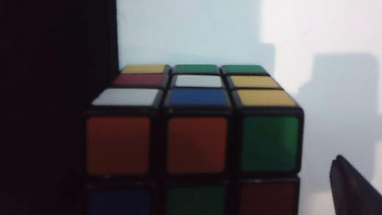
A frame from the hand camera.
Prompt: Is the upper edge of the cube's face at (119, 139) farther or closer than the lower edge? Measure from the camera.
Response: closer

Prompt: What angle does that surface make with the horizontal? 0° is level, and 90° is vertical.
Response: 3 degrees

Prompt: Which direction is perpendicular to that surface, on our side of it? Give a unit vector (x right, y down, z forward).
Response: x=-0.02, y=0.29, z=-0.96

